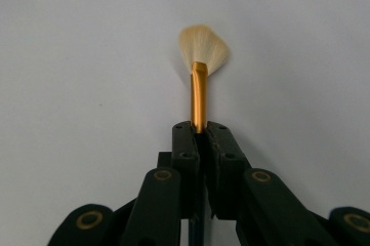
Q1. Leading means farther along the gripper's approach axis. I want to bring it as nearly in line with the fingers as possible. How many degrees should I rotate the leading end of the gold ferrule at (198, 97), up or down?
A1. turn it down by 68 deg

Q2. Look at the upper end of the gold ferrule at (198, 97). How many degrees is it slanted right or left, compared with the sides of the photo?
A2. right by 2 deg

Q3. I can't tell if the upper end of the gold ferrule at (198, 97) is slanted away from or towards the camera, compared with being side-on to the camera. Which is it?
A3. away from the camera

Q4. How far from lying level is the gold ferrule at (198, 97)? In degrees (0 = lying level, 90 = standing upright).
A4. 5 deg

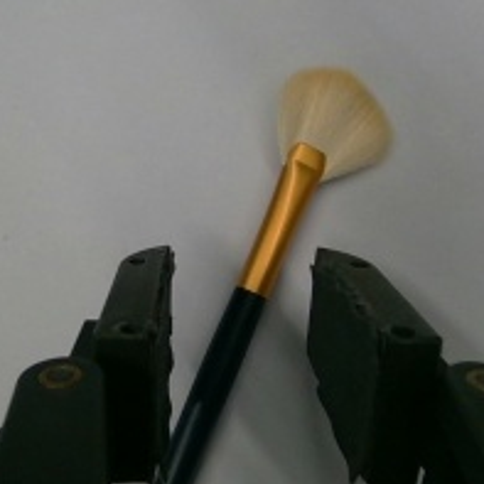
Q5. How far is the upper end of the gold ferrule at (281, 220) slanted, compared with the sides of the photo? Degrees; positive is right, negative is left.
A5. 22

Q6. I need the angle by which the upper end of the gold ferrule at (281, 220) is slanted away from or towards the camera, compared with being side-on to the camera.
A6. away from the camera by 15 deg

